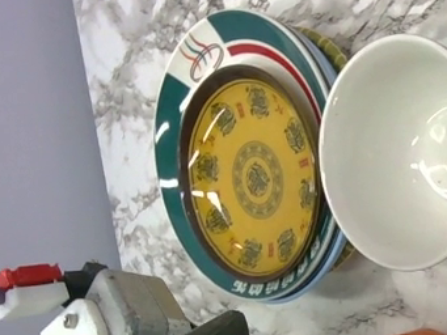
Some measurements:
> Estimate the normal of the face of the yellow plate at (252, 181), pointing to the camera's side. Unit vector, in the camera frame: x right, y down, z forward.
(-0.81, 0.05, -0.59)
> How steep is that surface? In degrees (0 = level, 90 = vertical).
8°
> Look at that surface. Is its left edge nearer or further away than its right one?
further away
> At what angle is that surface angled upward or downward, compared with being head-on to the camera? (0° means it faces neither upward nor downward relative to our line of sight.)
6° down
